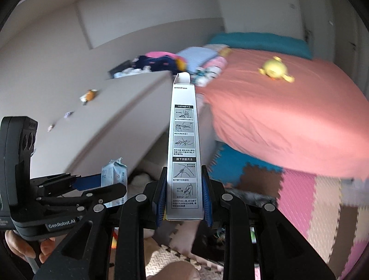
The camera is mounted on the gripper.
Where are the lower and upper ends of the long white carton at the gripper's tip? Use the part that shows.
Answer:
184,220 and 183,72
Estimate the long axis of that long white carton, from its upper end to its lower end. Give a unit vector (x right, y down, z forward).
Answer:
[0.00, 0.87, -0.49]
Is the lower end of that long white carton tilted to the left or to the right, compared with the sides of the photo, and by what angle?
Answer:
0 deg
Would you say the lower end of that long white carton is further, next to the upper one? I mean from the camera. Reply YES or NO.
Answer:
NO
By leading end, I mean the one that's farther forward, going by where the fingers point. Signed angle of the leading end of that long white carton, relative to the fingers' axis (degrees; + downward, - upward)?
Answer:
-44
